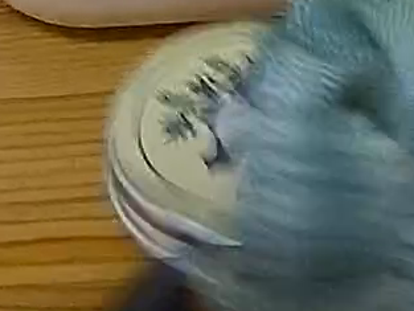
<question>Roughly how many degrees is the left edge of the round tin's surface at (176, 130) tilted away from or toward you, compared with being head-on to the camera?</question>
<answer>away by 7 deg</answer>
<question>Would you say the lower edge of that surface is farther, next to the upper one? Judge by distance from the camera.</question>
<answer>no</answer>
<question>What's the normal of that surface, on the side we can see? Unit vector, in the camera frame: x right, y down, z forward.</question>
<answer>x=-0.07, y=-0.59, z=-0.80</answer>
